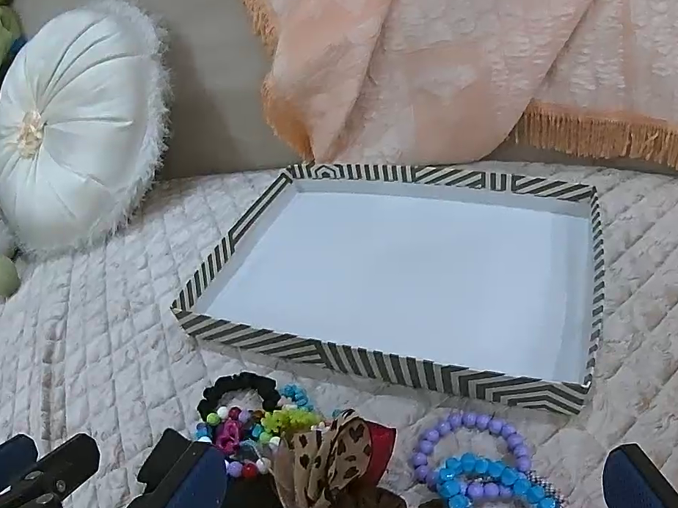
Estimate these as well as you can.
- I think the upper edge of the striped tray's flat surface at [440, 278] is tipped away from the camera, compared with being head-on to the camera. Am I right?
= Yes.
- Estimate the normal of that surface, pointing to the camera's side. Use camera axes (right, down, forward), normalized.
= [-0.22, -0.76, -0.62]
